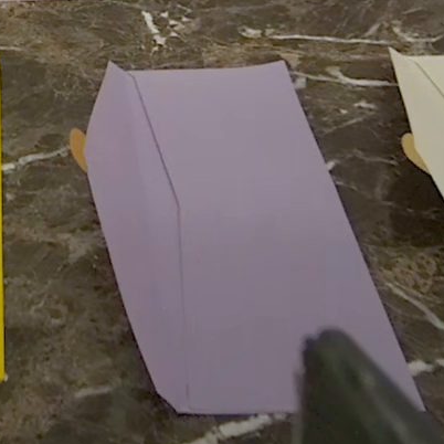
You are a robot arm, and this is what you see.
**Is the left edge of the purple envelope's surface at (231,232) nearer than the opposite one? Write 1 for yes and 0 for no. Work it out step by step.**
Normal (right, down, forward): x=0.12, y=-0.63, z=-0.77
Result: 1

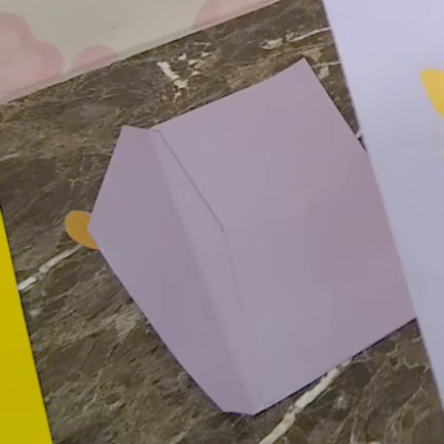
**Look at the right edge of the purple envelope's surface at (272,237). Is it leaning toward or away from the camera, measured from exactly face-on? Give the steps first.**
Normal (right, down, forward): x=-0.31, y=-0.63, z=-0.72
Result: toward

